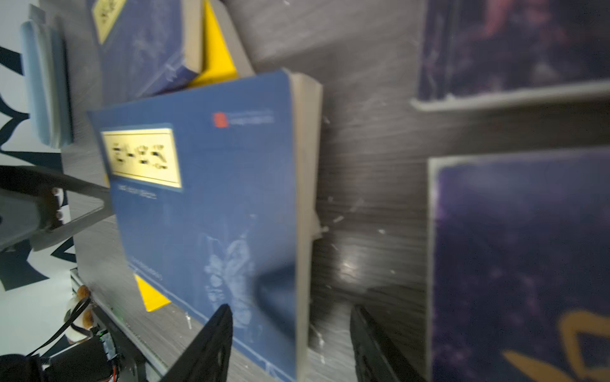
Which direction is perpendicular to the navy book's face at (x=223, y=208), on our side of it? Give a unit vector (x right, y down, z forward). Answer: (-0.49, 0.22, -0.85)
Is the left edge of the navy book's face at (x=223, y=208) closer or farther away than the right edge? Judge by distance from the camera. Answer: Farther away
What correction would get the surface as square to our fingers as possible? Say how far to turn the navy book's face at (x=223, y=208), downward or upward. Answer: Turn it 11 deg downward
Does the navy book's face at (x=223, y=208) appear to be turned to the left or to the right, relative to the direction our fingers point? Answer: To the left
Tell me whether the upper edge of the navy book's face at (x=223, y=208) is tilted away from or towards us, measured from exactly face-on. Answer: Towards us
